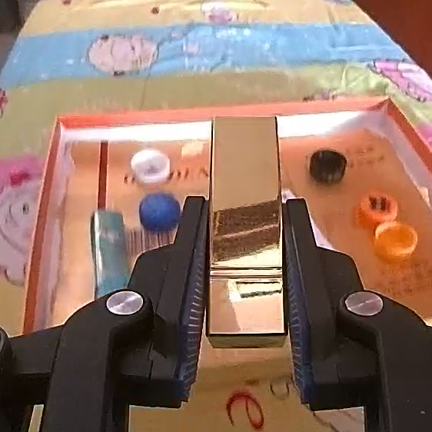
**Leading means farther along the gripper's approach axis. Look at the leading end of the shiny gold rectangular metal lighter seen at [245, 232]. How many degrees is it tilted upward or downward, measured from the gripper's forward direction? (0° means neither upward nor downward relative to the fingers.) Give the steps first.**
Ends: upper [245, 116]; lower [245, 346]
Axis, lower to upper (right, down, forward): x=0.04, y=-0.90, z=0.44
Fingers: x=0.06, y=-0.51, z=0.86
Result: 33 degrees up

